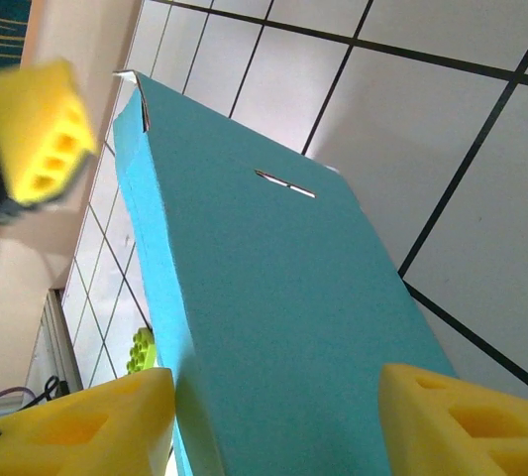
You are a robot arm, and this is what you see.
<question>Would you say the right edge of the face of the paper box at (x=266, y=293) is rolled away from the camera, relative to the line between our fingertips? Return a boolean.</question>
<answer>true</answer>
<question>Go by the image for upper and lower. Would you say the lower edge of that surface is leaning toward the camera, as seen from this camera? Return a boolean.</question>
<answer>true</answer>
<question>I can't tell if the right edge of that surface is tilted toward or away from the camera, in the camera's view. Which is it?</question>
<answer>away</answer>
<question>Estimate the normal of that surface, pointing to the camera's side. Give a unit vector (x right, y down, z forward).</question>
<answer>(0.63, -0.57, -0.53)</answer>
